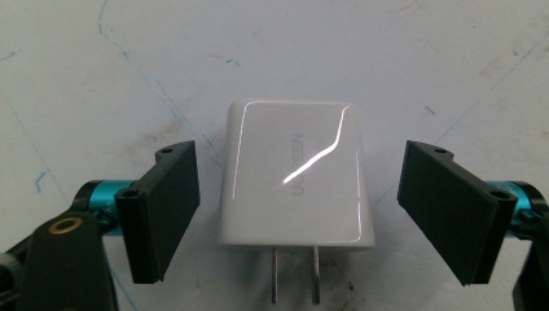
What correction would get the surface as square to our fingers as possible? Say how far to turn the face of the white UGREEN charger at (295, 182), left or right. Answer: Turn it left by 2 degrees.
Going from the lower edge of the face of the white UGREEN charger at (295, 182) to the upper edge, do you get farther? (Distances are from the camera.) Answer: Yes.
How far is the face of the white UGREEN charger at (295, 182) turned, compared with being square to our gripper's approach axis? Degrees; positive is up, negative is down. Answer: 39
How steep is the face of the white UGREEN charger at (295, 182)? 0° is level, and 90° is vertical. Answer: 2 degrees.
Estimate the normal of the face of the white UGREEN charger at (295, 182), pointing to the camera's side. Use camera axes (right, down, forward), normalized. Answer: (0.02, -0.36, -0.93)
